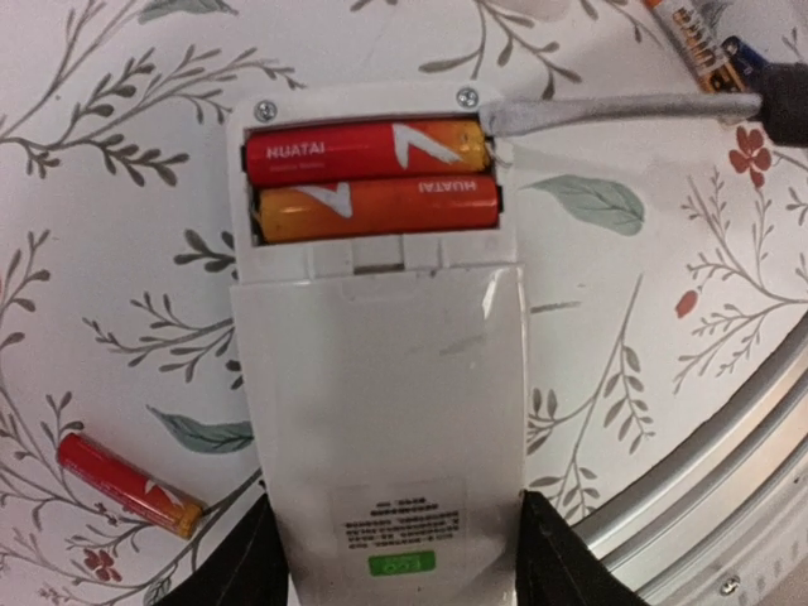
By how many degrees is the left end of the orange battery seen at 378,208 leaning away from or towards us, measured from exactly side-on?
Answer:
3° towards
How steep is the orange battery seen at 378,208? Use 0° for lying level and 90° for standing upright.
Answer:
2°
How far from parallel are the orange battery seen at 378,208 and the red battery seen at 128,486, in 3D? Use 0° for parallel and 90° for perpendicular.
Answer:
31°
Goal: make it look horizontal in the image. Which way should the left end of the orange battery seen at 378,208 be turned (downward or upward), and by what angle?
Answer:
Turn it 5° up
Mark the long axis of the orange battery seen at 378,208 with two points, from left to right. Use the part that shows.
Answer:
259,220 and 498,200
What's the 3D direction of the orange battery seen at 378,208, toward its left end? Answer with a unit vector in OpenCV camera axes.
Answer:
(-0.99, 0.10, -0.08)
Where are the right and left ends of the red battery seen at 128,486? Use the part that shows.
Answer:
197,523 and 60,443
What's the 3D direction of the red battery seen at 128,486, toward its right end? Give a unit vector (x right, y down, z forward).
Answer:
(0.90, 0.42, 0.13)
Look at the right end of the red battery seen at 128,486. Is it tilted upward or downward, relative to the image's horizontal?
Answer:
Down
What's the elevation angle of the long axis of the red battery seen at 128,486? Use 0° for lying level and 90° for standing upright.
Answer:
1°
